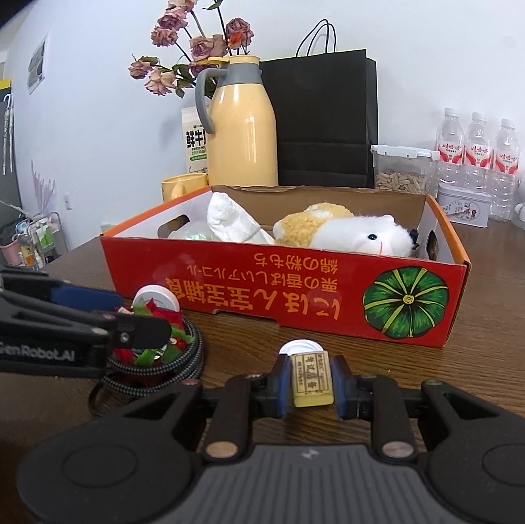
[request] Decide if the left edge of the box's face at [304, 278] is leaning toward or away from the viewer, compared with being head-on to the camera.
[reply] Away
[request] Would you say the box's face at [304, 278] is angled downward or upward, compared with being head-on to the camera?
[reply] Down
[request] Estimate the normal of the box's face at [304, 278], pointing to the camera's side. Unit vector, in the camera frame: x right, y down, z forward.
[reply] (-0.37, 0.45, -0.81)
